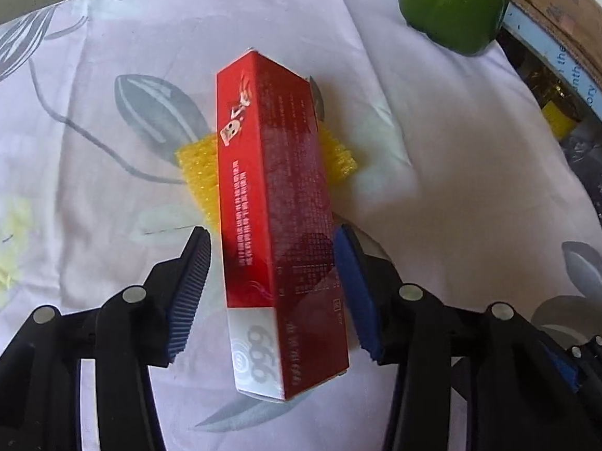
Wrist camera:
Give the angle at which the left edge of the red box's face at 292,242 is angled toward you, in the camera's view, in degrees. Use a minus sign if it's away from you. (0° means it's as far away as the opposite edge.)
44

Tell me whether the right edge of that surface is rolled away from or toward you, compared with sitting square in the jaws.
away

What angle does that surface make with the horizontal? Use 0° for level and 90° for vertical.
37°

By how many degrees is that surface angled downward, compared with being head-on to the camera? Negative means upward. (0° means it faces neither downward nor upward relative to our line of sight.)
-12

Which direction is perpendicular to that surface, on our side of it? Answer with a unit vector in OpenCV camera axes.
x=0.70, y=-0.20, z=-0.69

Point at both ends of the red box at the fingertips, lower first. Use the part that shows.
295,400 and 258,48

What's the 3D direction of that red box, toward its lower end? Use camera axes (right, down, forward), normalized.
x=0.12, y=0.98, z=-0.16

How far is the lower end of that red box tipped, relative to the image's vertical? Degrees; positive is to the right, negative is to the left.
6

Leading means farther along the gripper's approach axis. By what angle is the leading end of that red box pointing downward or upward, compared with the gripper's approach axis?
52° up

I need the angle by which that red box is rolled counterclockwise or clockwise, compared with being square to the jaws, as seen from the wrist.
7° CCW

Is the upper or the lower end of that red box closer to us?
lower

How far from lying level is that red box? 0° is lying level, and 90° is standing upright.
6°

